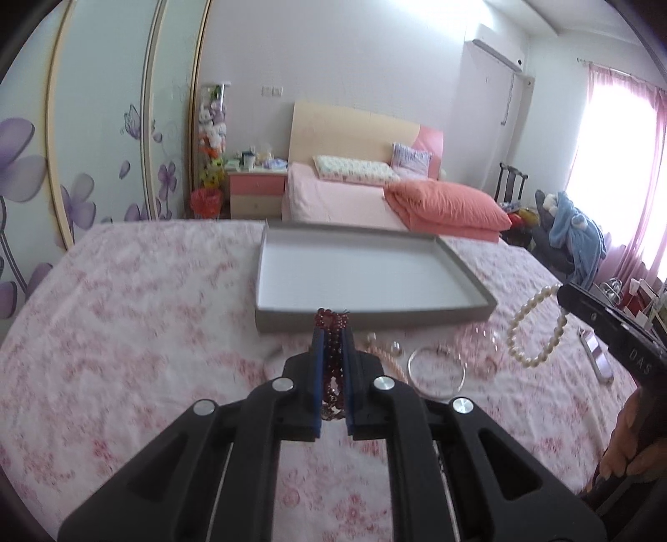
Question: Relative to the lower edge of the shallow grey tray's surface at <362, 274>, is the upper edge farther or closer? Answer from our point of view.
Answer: Farther

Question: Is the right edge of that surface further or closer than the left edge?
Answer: Further

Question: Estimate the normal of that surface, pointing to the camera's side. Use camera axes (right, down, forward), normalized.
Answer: x=0.16, y=-0.80, z=-0.58

